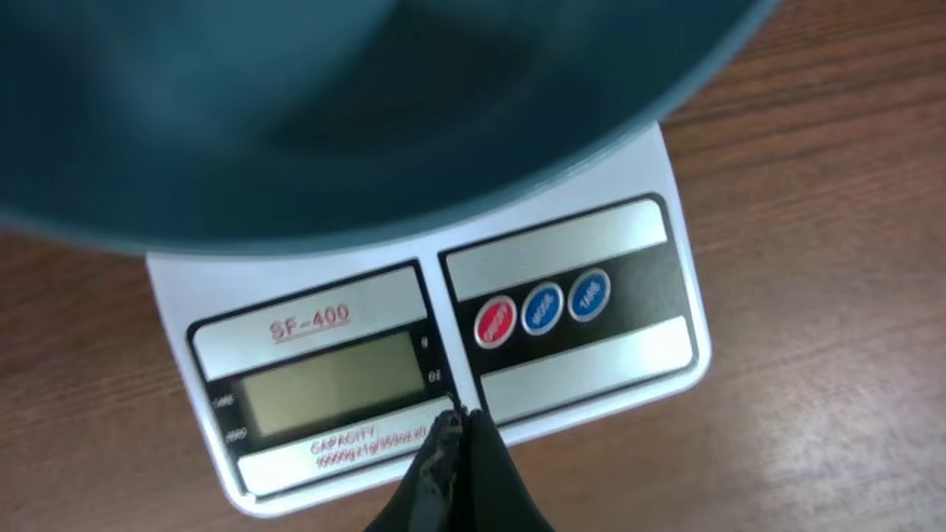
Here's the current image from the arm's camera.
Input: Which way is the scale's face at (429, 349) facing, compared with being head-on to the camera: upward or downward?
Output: downward
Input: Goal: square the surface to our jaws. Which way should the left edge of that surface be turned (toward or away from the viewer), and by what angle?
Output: turn it away from the viewer by 4°
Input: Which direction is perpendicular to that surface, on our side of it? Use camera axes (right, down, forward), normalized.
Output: [0.07, 0.08, -0.99]
